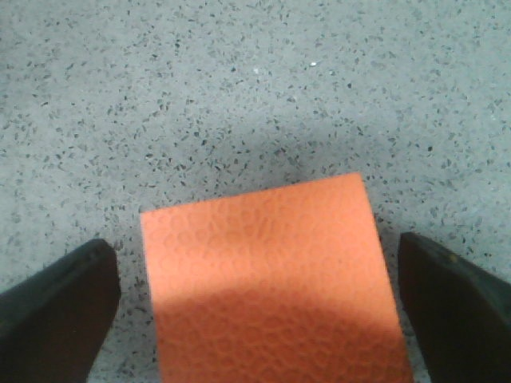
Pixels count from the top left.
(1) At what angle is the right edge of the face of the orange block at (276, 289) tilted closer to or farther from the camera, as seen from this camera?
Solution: 4 degrees farther from the camera.
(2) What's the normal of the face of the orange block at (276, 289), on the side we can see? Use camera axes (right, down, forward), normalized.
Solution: [0.03, -0.23, -0.97]
